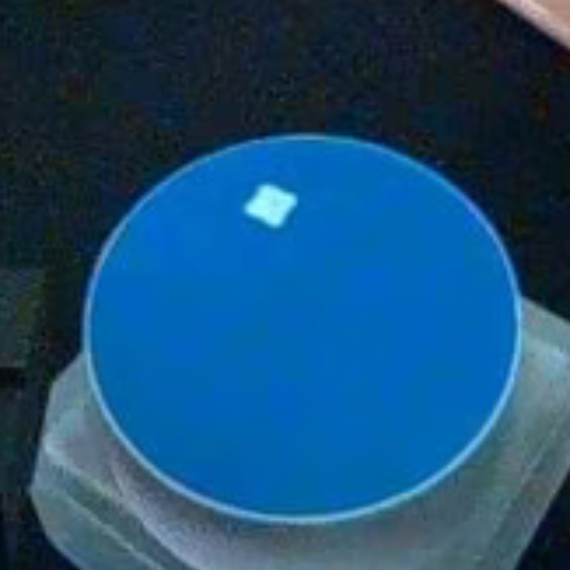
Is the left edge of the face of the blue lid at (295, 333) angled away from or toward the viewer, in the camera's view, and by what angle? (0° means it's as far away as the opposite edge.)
Away from the viewer by 3°
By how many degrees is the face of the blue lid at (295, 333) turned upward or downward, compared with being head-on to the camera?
Upward by 31°
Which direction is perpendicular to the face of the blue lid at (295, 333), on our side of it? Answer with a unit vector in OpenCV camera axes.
x=-0.05, y=-0.53, z=-0.84
